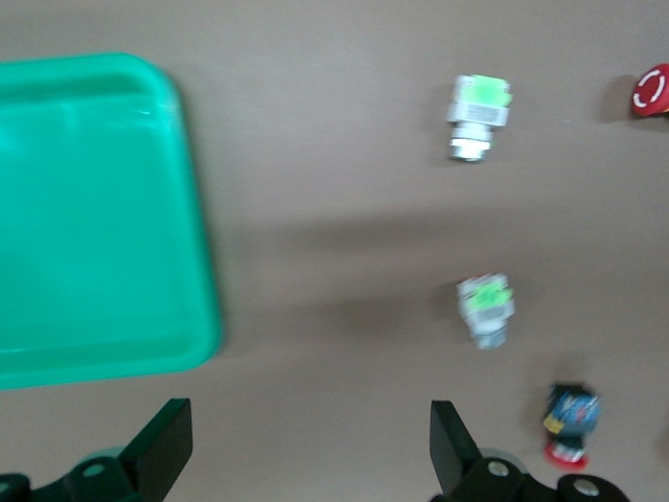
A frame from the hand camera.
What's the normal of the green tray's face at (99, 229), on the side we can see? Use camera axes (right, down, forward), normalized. (0.00, 0.23, -0.97)
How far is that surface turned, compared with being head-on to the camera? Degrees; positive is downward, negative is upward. 12
